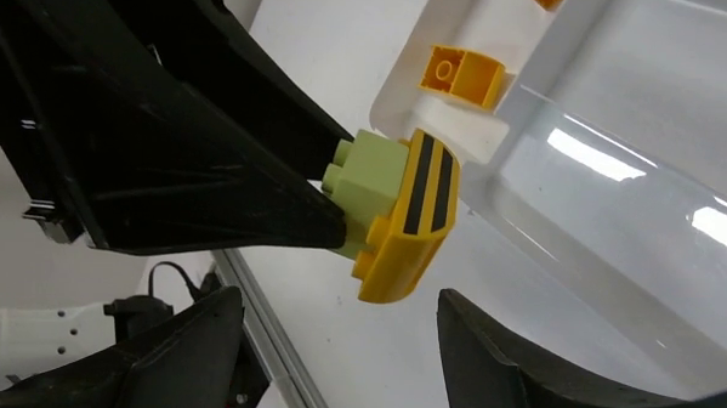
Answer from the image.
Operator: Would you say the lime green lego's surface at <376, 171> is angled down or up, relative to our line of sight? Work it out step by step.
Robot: Normal (right, down, forward): x=0.24, y=-0.73, z=-0.64
Result: Up.
